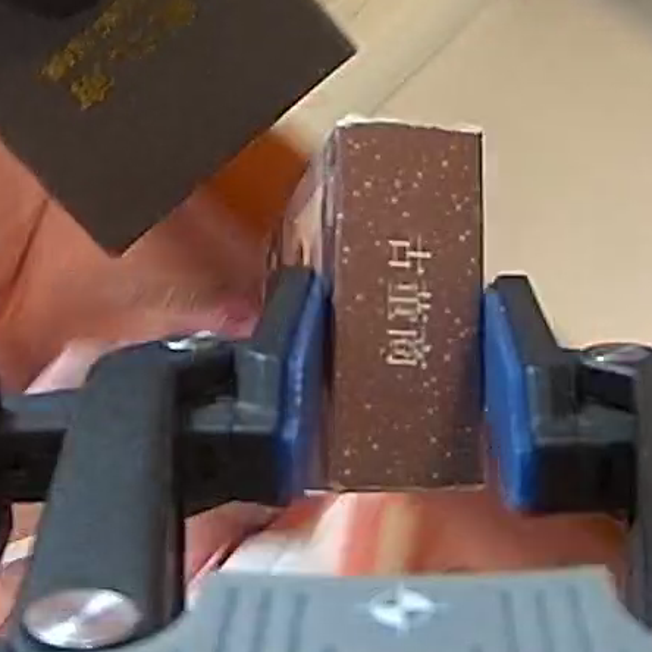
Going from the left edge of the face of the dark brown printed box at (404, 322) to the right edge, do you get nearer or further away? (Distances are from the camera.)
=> Further away
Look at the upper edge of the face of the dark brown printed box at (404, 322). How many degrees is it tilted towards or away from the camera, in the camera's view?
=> Away by 4 degrees
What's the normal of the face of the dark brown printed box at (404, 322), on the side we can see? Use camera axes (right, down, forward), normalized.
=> (0.10, -0.06, -0.99)
